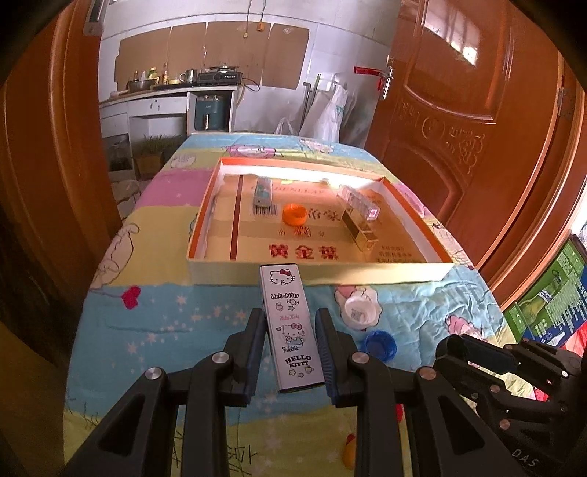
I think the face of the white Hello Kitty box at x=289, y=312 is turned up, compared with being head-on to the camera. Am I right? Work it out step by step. Normal (right, down, forward): x=0.14, y=-0.71, z=-0.69
Result: yes
